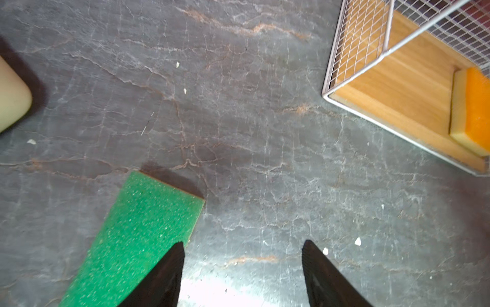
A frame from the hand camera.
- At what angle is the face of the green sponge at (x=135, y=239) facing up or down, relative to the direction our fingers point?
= 36 deg up
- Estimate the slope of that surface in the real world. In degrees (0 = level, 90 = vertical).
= 0 deg
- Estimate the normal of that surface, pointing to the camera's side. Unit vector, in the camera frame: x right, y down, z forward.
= (0.26, -0.15, -0.95)
